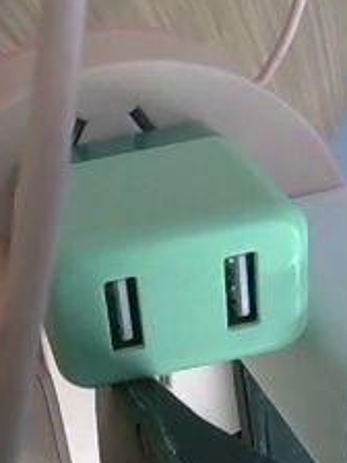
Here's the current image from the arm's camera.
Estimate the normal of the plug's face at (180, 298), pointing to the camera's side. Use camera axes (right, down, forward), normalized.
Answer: x=0.24, y=0.41, z=-0.88
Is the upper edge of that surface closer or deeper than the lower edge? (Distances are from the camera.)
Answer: closer
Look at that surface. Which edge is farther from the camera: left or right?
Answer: right
